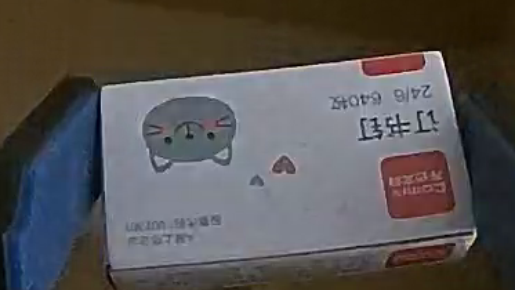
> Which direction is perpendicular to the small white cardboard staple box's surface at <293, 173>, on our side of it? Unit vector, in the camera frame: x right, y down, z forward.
x=-0.02, y=-0.44, z=-0.90
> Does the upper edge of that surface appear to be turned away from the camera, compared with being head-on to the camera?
Yes.
